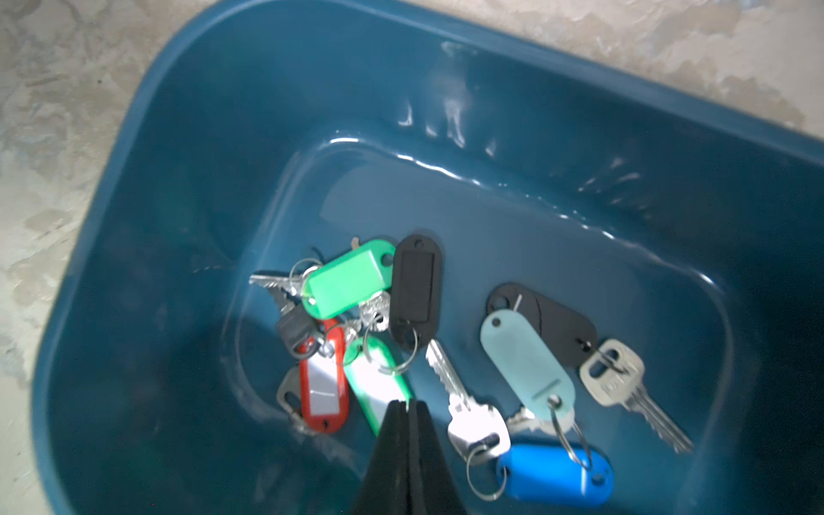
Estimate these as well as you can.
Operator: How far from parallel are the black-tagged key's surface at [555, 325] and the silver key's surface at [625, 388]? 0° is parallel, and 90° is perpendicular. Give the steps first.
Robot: Normal (right, down, forward): [-0.06, -0.06, -1.00]
Other normal: [-0.05, 0.00, -1.00]
Result: 4°
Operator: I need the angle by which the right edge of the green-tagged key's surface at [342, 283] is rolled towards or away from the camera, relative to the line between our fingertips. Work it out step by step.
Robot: Normal (right, down, forward): [0.03, 0.01, -1.00]
Line between the fingertips: [1.00, 0.01, 0.01]
Result: away by 1°
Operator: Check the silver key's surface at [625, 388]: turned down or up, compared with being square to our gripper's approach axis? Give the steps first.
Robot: Normal (right, down, forward): [-0.05, 0.00, -1.00]
Fingers: [-0.01, -0.45, 0.89]
Result: up
